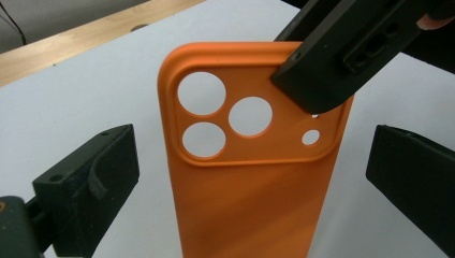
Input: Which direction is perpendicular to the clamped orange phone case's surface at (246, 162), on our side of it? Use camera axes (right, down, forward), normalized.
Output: (0.07, 0.49, -0.87)
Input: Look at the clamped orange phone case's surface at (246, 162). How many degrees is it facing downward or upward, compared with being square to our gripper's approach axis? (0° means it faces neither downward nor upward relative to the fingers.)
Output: 12 degrees down
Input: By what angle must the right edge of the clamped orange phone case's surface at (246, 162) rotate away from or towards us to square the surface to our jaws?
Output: Turn it 4 degrees towards us
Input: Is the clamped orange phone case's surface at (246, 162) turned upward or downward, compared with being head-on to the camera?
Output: Down
